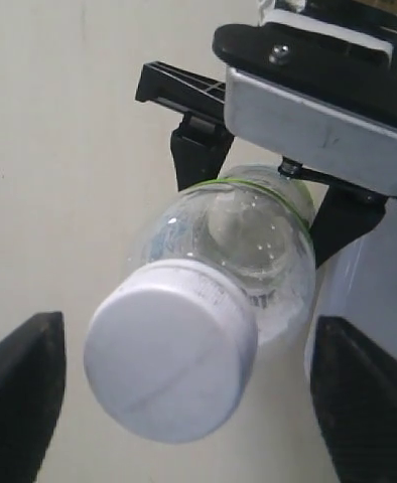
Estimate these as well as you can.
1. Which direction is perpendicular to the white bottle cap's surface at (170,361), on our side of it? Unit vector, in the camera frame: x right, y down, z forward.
[-0.27, 0.17, -0.95]
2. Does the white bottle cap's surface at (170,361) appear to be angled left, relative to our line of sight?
yep
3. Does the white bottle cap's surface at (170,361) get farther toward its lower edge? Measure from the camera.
yep
